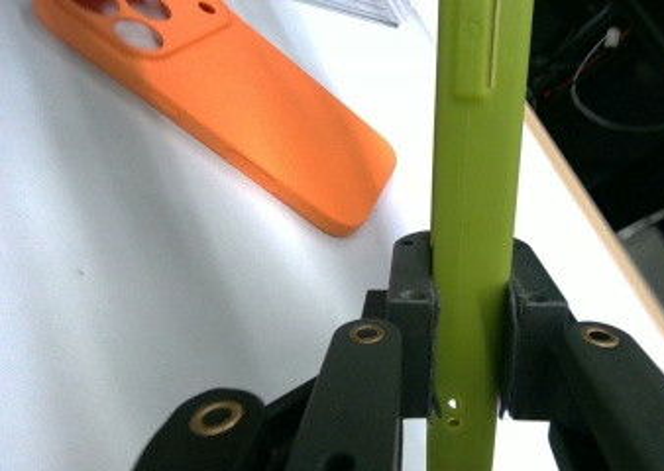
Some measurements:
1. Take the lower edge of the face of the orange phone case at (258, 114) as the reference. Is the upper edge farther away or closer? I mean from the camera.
Farther away
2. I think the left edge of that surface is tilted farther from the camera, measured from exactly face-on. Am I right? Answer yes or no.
No
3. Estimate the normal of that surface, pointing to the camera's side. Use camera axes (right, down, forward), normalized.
x=0.46, y=-0.47, z=-0.75
